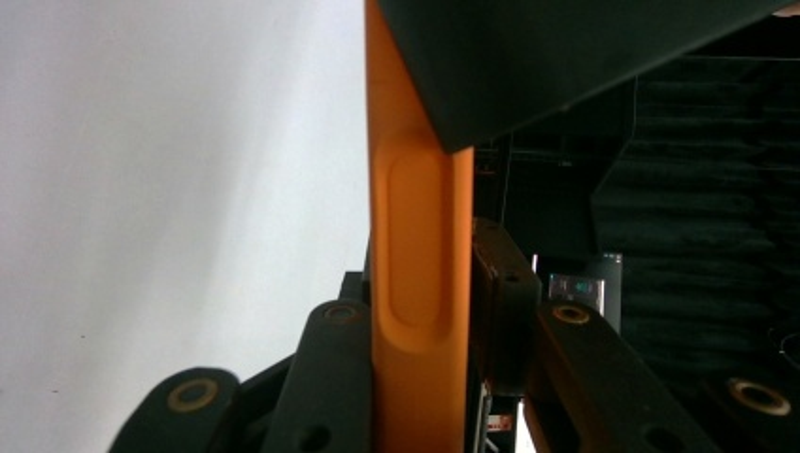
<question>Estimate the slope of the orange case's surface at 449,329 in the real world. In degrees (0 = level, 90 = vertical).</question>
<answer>74 deg</answer>
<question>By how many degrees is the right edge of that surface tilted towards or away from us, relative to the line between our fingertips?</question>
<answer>Towards by 1 deg</answer>
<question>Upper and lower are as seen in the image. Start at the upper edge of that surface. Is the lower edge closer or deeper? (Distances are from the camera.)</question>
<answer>Deeper</answer>
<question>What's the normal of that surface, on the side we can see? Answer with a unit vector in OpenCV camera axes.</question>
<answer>(-0.01, 0.19, -0.98)</answer>
